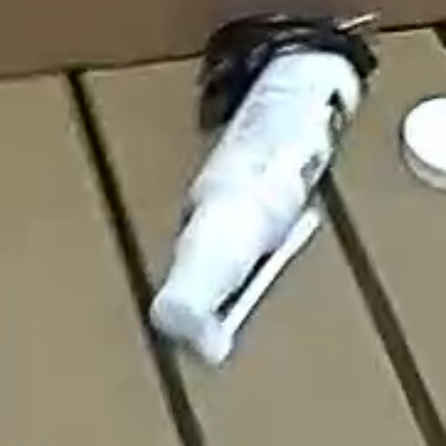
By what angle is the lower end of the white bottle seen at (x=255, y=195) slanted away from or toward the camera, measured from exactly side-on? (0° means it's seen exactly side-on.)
32° toward the camera.

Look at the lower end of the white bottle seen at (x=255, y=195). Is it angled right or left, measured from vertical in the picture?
Left.

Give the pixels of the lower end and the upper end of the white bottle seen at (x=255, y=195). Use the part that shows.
(x=184, y=354) and (x=325, y=36)

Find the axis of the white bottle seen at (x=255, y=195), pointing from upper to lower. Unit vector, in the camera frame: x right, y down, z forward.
[-0.36, 0.79, -0.50]

